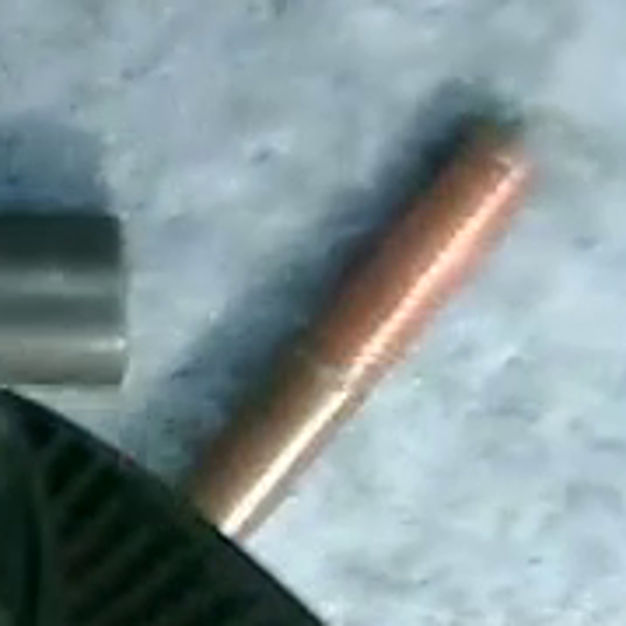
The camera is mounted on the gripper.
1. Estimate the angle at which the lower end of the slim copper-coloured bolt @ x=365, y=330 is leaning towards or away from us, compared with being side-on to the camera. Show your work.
Ends: lower x=209, y=519; upper x=524, y=139
Axis, upper to lower (right, down, forward): (-0.60, 0.75, 0.28)
Result: 16 degrees away from us
